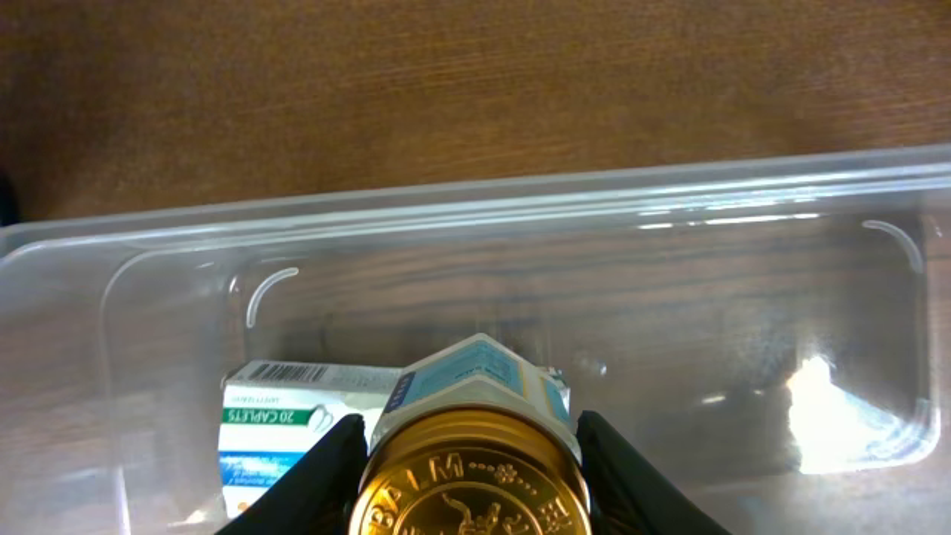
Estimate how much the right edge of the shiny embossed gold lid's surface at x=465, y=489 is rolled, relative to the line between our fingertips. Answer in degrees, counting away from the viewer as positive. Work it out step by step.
Normal (right, down, forward): x=-0.06, y=-0.02, z=-1.00
Line between the fingertips: x=1.00, y=0.01, z=0.00
Result: -3
